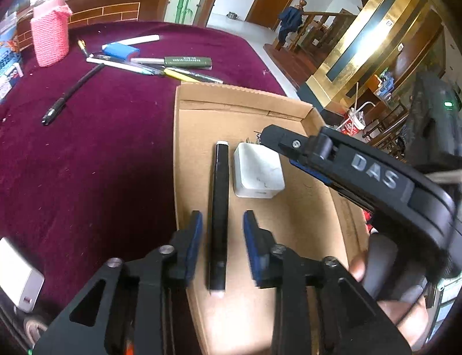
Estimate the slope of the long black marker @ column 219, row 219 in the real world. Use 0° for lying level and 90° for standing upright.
0°
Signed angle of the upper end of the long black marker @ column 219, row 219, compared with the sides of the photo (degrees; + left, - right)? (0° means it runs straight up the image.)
-2
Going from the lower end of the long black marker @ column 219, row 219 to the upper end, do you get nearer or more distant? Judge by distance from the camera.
more distant
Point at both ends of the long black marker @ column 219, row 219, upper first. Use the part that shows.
column 222, row 141 and column 216, row 296
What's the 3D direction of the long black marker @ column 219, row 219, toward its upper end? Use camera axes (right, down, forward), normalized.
x=0.01, y=-0.89, z=0.45
